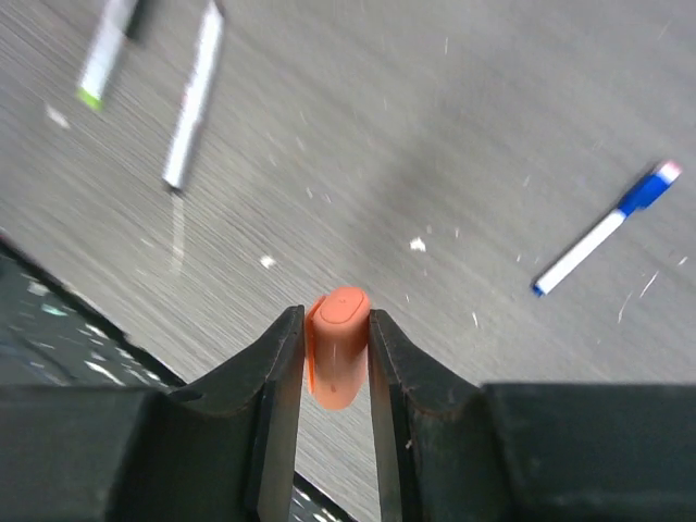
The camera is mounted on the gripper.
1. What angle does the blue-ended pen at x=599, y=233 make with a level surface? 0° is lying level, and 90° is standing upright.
4°
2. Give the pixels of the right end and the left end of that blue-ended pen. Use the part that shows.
x=676, y=163 and x=534, y=292
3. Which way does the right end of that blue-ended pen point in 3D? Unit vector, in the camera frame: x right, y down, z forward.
[0.67, -0.71, -0.22]
